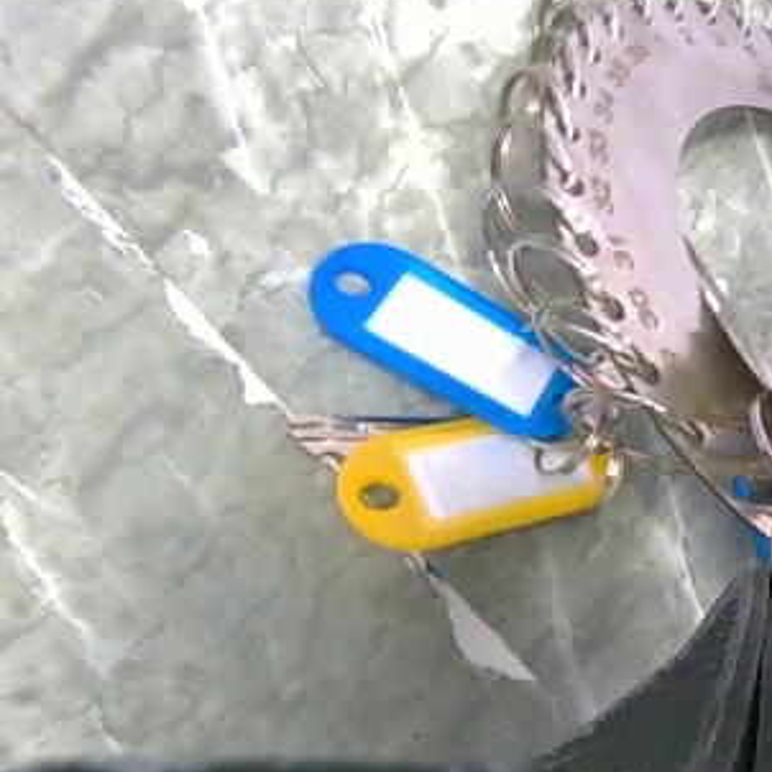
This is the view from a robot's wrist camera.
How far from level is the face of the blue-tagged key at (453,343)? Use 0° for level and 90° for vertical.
9°
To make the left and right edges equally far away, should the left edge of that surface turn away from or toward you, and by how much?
turn it 10° away from me
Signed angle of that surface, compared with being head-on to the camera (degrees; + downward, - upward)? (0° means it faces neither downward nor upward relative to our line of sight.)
-20
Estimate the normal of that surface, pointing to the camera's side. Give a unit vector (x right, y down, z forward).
x=0.10, y=-0.30, z=-0.95
